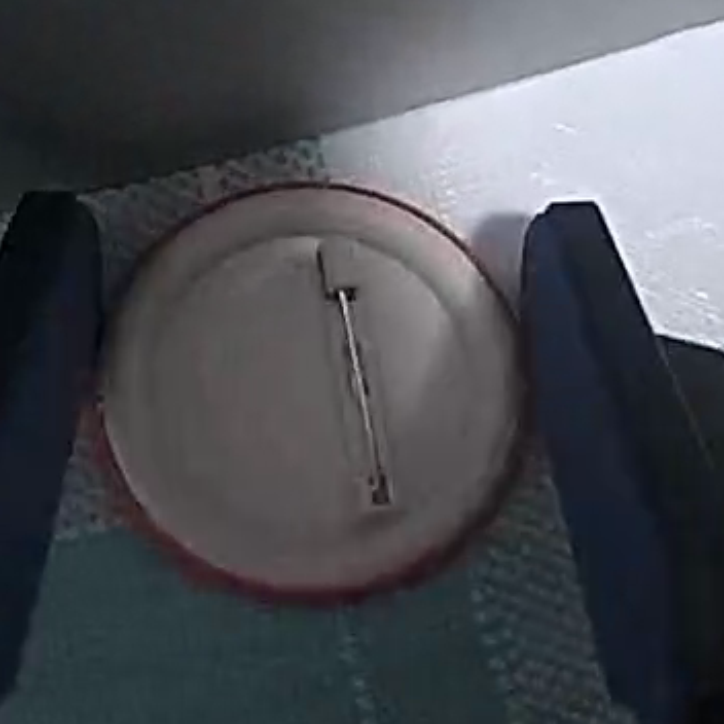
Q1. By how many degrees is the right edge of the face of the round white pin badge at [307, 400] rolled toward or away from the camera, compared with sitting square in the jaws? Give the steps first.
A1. Normal (right, down, forward): [0.08, -0.22, -0.97]
Line between the fingertips: [1.00, -0.01, 0.06]
Result: 1° away from the camera

